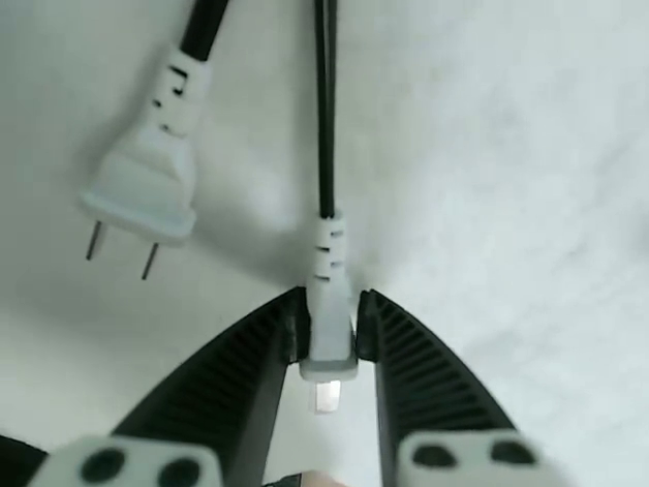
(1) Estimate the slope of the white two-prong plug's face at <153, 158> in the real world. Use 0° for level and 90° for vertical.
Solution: 3 deg.
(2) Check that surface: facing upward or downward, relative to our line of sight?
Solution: Downward.
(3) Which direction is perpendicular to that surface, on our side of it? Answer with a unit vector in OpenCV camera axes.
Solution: (0.00, 0.53, -0.85)
